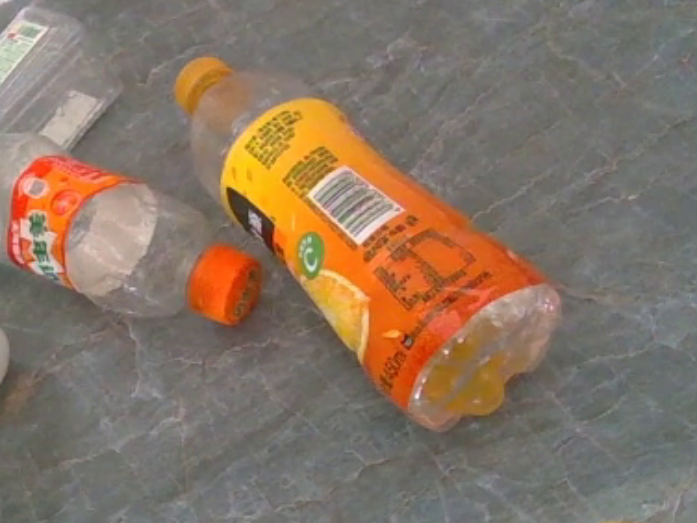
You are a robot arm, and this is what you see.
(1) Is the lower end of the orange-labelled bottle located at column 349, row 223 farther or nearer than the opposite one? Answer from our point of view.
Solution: Nearer
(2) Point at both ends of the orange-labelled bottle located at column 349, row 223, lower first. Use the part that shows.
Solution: column 514, row 393 and column 190, row 61
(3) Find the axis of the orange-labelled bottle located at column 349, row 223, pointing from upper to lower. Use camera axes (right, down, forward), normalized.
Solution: x=0.55, y=0.61, z=-0.57
